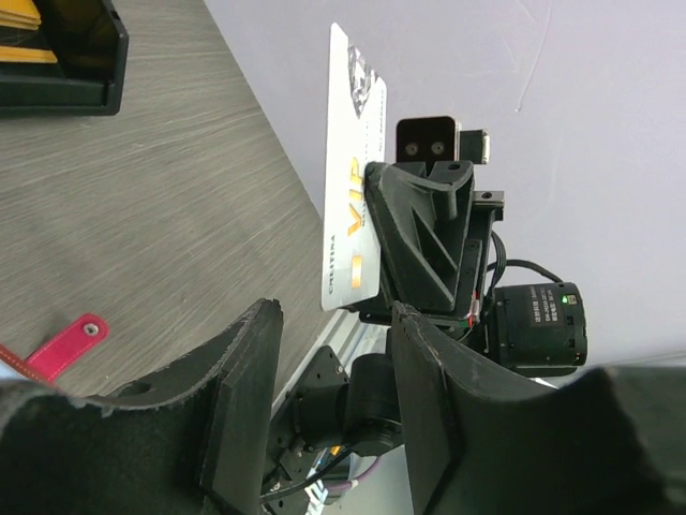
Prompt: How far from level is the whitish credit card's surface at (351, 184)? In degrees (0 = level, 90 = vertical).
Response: 23 degrees.

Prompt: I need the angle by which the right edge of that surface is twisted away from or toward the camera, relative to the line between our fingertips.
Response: Away from the camera by 65 degrees.

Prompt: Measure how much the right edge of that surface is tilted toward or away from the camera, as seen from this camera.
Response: Away from the camera by 66 degrees.

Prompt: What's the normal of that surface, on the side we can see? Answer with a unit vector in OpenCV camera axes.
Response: x=0.91, y=0.07, z=-0.41

